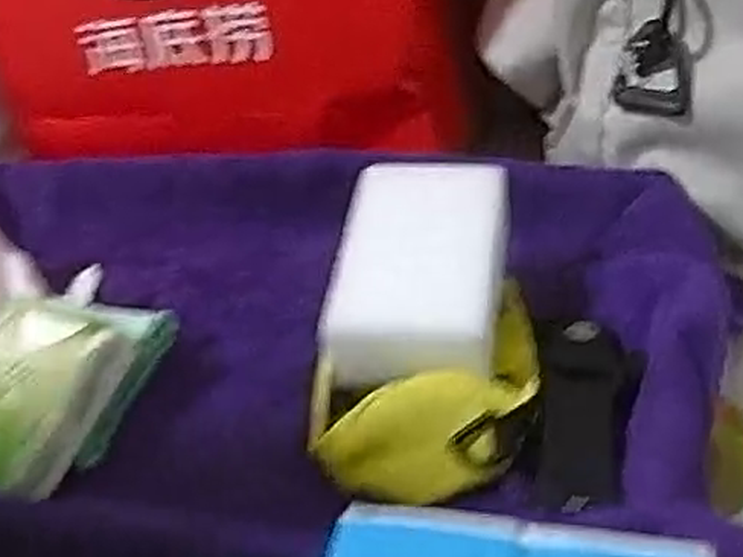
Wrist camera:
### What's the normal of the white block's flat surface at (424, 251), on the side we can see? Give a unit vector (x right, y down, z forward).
x=-0.15, y=-0.69, z=-0.71

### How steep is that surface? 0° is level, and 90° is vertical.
10 deg

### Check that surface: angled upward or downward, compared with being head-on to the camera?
up

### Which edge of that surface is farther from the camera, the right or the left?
left

